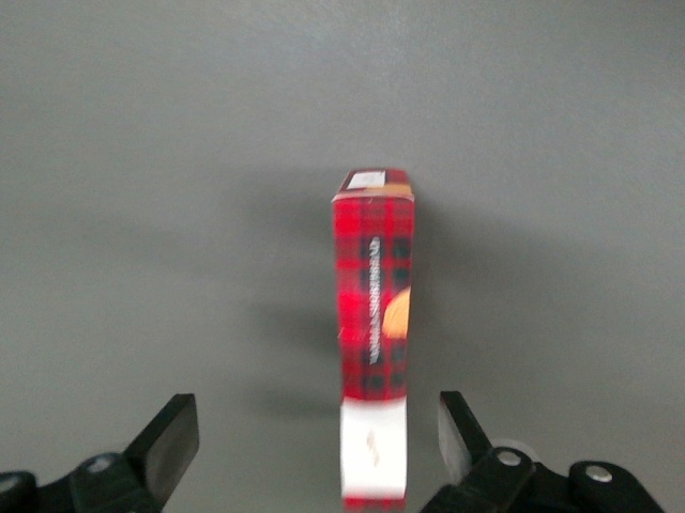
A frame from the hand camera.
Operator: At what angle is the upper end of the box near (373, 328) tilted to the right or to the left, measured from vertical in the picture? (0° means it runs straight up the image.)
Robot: 0 degrees
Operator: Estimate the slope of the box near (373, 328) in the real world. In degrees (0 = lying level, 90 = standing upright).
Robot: 3 degrees
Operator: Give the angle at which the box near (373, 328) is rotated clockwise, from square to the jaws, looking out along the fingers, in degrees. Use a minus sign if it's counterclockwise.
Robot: -1
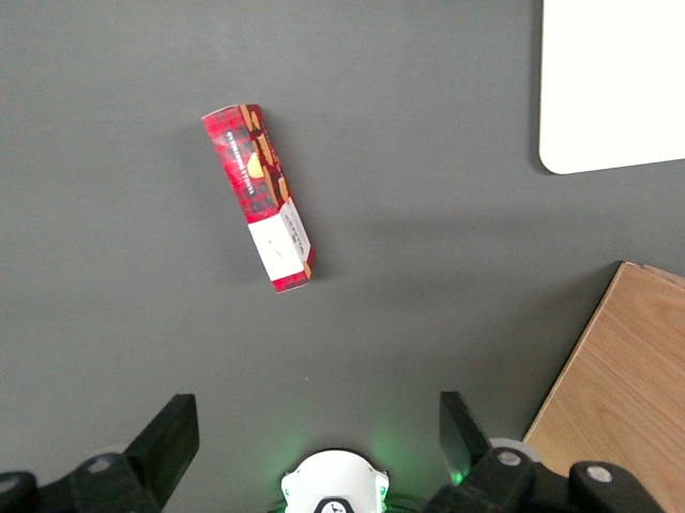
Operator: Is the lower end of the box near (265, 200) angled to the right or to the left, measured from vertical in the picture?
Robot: to the right
